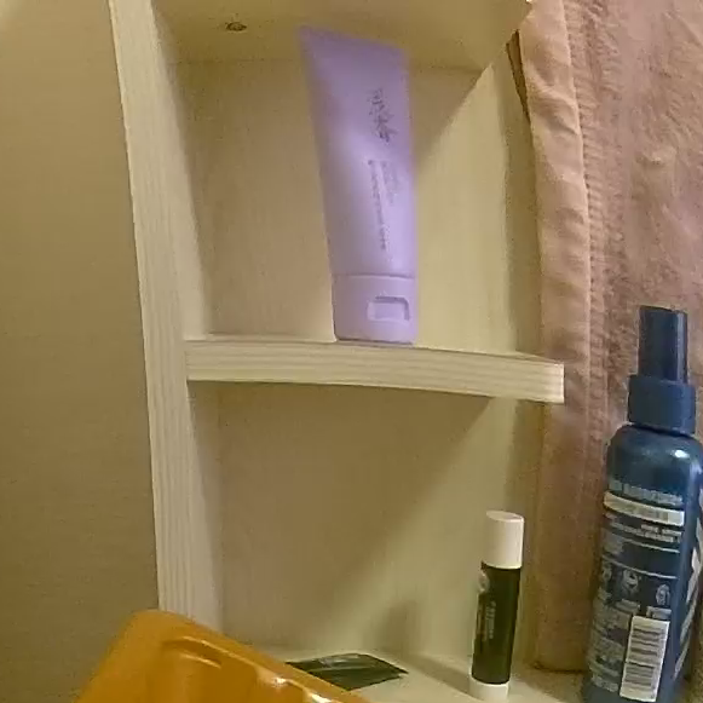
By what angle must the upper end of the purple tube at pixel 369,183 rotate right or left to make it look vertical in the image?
Turn it right by 3 degrees.
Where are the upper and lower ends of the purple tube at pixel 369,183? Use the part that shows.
355,29 and 373,341
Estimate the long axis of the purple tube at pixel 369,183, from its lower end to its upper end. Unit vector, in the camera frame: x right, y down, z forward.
(0.04, -1.00, 0.06)
